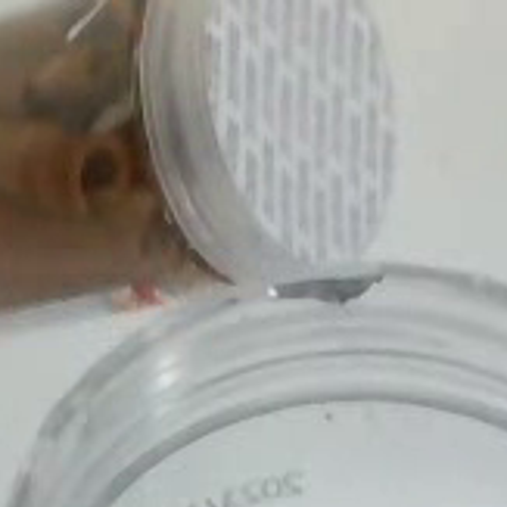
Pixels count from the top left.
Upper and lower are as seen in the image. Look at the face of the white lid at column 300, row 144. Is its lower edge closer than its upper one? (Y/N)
Y
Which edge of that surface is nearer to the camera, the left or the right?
Left
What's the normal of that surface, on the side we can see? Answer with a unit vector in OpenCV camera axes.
[0.81, -0.17, -0.55]
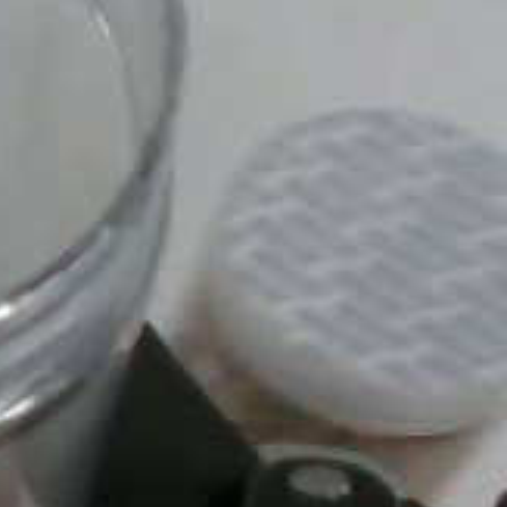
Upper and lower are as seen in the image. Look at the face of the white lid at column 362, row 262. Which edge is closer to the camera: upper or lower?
Lower
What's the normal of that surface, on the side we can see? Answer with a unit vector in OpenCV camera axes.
[0.23, -0.52, -0.82]
